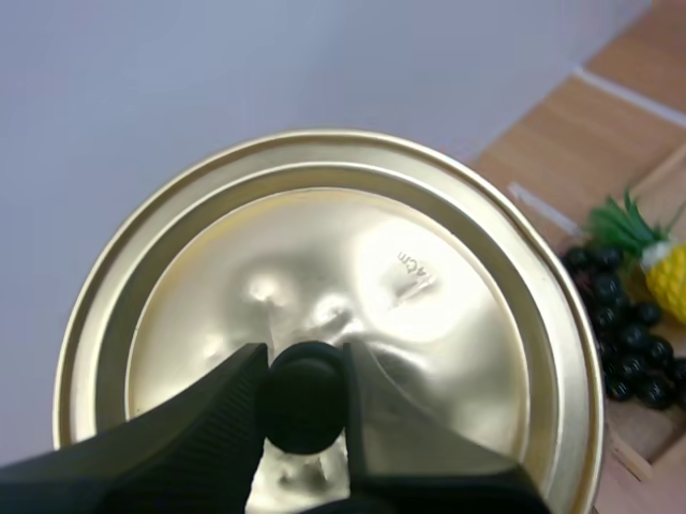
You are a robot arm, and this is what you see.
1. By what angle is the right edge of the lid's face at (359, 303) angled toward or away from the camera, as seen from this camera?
toward by 6°
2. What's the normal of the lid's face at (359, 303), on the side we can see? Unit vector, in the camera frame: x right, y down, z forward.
[-0.14, -0.12, -0.98]
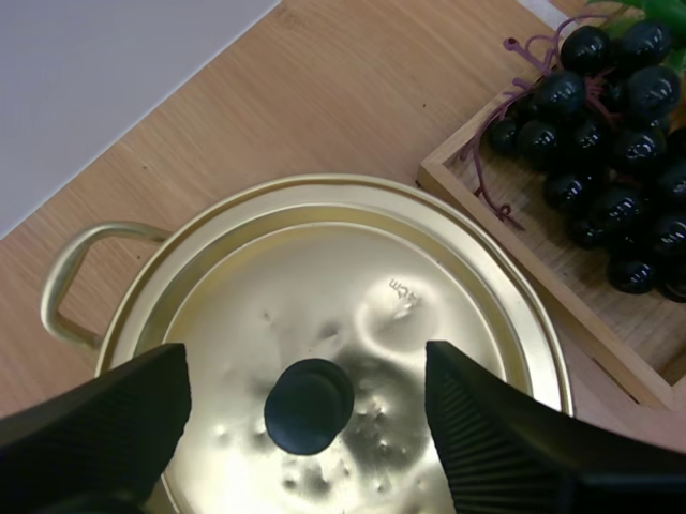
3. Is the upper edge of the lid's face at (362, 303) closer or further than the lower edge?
further
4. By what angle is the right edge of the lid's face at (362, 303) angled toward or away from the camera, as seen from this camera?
toward by 5°
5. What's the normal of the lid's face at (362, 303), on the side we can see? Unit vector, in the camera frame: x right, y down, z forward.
[-0.13, -0.25, -0.96]
